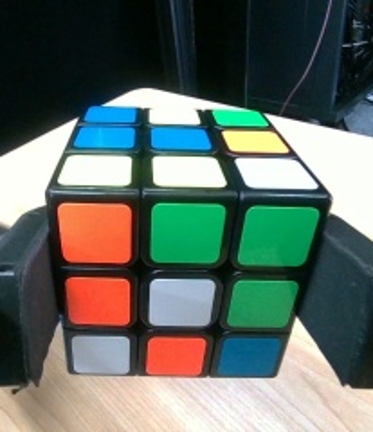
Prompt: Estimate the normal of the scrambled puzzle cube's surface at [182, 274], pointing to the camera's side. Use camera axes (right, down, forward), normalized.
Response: (0.11, 0.47, -0.88)

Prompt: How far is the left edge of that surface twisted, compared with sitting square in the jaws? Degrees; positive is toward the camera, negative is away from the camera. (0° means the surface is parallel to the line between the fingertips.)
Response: -1

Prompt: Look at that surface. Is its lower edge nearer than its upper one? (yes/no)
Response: No.

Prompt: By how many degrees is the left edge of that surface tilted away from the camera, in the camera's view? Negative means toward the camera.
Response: -7

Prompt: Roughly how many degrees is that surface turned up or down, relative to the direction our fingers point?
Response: Down by 11°.

